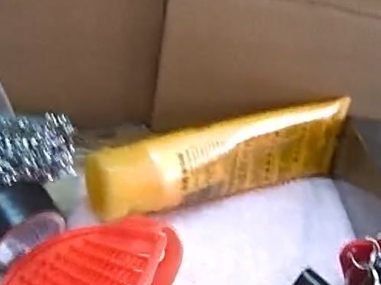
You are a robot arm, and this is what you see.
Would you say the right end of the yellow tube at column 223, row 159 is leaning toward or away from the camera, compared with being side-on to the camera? away
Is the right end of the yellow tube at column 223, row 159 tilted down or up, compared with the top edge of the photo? up
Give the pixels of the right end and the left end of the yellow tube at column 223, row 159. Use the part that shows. column 357, row 127 and column 88, row 193
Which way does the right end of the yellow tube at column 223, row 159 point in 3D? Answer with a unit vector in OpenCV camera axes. x=0.80, y=-0.18, z=0.57
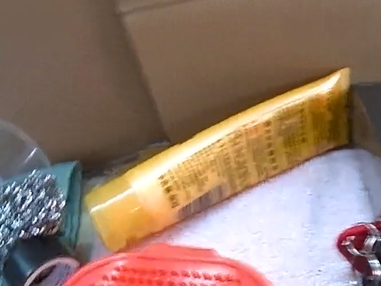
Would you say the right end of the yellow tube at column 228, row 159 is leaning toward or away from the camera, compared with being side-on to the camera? away
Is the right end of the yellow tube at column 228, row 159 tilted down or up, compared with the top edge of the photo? up
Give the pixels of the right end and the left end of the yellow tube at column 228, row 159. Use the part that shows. column 362, row 95 and column 97, row 231
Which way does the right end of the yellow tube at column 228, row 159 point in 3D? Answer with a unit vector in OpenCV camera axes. x=0.86, y=-0.43, z=0.28
